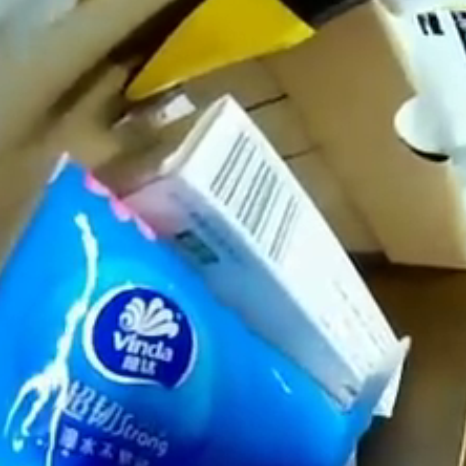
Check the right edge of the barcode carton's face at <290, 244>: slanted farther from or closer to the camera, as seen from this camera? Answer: farther
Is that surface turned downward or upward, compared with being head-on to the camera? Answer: up
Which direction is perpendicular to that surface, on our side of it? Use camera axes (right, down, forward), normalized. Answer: (0.74, -0.15, -0.65)
